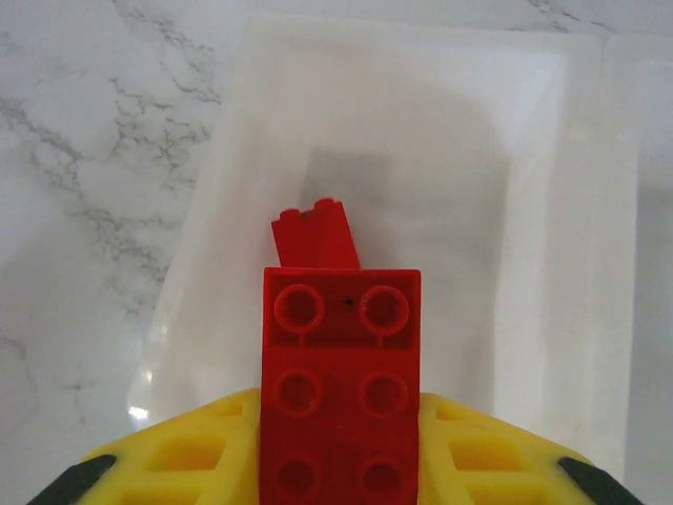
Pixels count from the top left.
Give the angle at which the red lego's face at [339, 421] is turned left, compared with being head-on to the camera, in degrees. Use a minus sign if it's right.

2

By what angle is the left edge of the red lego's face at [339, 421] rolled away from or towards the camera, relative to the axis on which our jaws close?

2 degrees away

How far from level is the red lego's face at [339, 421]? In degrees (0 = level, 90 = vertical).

10 degrees

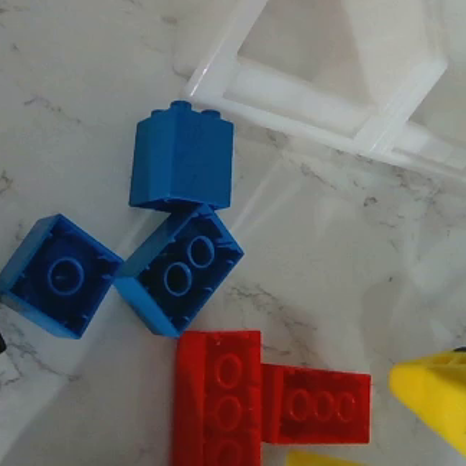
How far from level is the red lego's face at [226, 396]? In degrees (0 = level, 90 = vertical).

4 degrees

